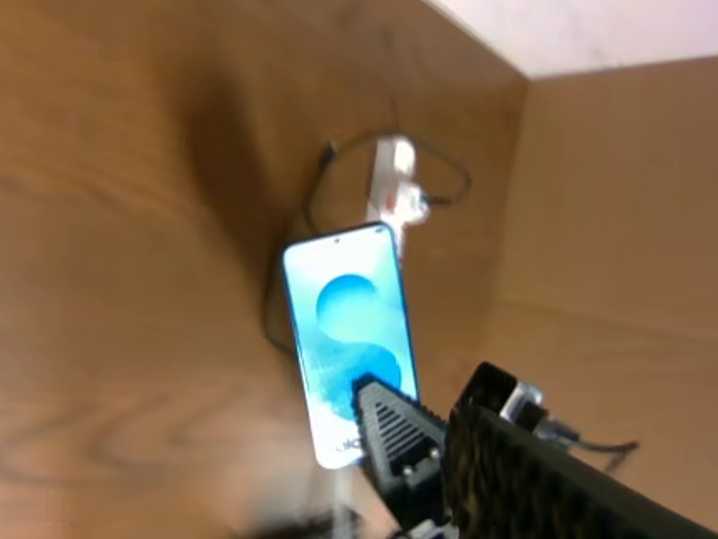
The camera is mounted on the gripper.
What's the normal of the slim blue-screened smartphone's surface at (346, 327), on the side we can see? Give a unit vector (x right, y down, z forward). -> x=0.43, y=0.19, z=-0.88
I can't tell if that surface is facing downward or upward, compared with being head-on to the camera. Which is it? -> Down.
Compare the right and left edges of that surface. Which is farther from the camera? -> Right.
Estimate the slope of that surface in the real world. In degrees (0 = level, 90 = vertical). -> 31 degrees.
